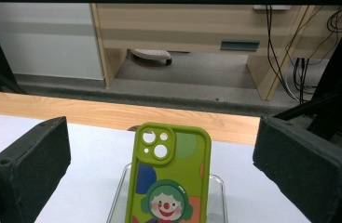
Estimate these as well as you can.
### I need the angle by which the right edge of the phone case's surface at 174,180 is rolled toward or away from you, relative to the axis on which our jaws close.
9 degrees toward

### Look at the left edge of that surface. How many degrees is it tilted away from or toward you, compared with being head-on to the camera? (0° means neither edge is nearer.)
0 degrees

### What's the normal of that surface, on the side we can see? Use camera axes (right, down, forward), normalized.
(-0.02, -0.15, -0.99)

